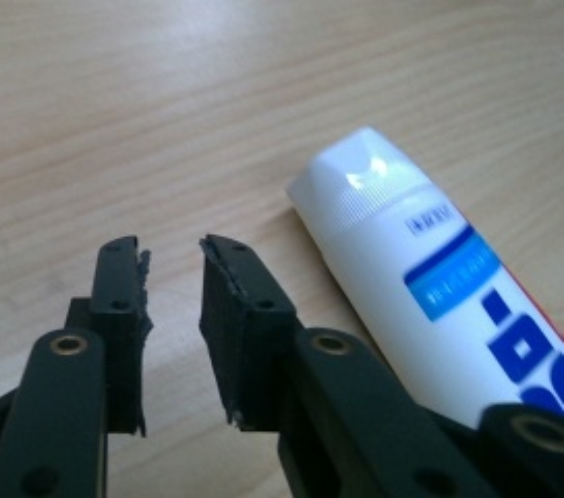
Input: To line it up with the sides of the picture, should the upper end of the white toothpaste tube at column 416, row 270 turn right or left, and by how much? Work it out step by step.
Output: Ends: upper column 330, row 147; lower column 524, row 422
Result: turn it right by 35 degrees
